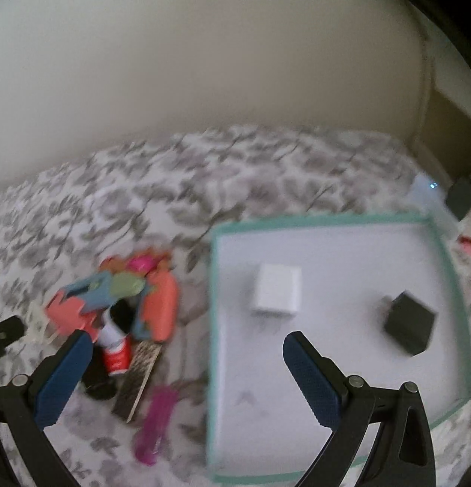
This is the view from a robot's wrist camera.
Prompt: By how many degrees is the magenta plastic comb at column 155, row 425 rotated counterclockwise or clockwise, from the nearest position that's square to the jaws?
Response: 24 degrees clockwise.

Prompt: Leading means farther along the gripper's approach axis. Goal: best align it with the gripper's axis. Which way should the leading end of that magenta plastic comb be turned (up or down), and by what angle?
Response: Turn it 47 degrees down.

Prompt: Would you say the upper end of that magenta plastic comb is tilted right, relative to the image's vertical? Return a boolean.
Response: True

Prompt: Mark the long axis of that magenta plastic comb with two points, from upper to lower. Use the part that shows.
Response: column 169, row 385 and column 140, row 463

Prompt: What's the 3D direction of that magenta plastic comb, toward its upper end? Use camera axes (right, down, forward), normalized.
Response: [0.20, -0.79, 0.58]

